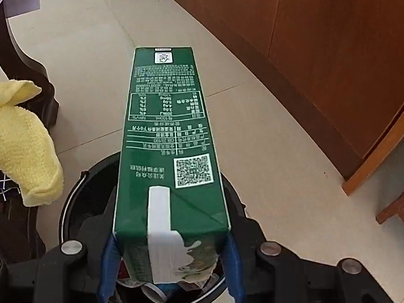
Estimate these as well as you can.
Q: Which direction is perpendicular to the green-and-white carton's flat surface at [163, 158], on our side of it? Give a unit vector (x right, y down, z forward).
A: [0.07, -0.65, -0.75]
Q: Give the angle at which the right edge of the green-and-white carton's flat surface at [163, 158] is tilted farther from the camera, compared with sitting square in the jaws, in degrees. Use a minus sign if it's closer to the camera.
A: -1
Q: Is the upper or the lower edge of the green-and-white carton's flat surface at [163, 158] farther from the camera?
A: the upper edge
